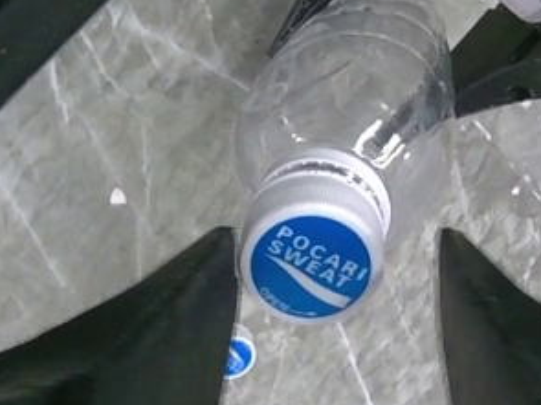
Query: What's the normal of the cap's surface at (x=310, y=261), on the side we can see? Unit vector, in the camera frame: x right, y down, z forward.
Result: (-0.11, 0.44, -0.89)
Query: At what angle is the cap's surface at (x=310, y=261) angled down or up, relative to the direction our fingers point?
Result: 28 degrees up
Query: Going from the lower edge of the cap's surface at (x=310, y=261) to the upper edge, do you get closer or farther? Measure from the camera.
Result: closer
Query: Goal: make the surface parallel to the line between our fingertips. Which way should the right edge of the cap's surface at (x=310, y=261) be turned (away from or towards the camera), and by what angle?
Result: turn it 1 degree towards the camera
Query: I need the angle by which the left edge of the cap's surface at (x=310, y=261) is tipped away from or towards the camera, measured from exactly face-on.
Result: 4 degrees away
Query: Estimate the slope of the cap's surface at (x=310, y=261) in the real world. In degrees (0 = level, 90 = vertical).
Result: 19 degrees
